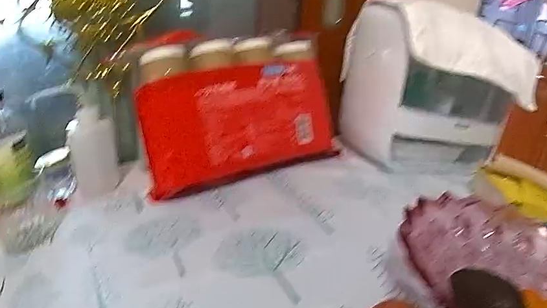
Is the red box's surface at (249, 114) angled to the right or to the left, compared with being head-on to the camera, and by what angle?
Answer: Right by 33 degrees
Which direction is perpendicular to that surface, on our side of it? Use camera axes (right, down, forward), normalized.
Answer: x=0.59, y=-0.01, z=-0.81
